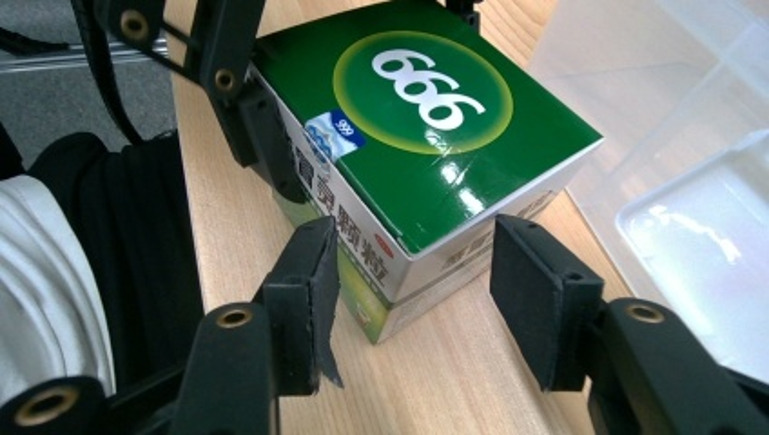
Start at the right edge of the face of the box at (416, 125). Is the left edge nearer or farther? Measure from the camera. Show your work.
Normal (right, down, forward): [0.10, -0.51, -0.86]
Result: Nearer
